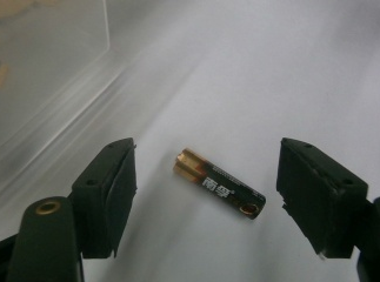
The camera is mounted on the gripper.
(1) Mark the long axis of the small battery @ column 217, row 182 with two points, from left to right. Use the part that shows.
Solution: column 177, row 156 and column 261, row 210
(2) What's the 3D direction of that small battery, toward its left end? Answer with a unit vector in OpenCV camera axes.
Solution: [-0.84, -0.53, 0.11]
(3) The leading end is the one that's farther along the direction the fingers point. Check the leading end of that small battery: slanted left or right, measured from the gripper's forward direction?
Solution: left
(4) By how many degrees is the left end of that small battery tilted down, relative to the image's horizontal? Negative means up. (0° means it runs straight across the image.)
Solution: -33
